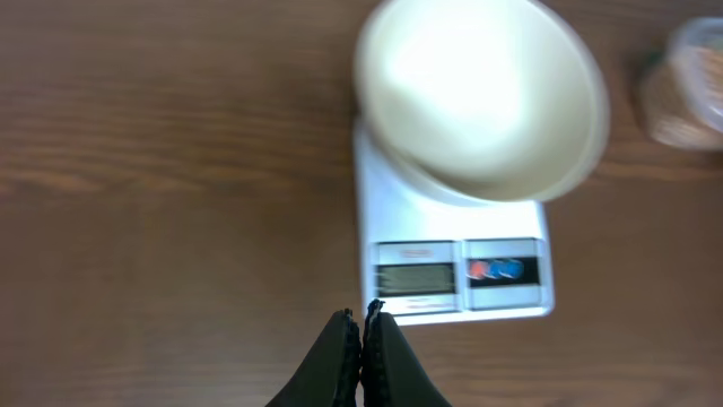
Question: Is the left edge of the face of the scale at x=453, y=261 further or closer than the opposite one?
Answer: closer

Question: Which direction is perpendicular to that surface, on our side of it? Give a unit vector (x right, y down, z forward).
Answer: [0.15, -0.18, -0.97]

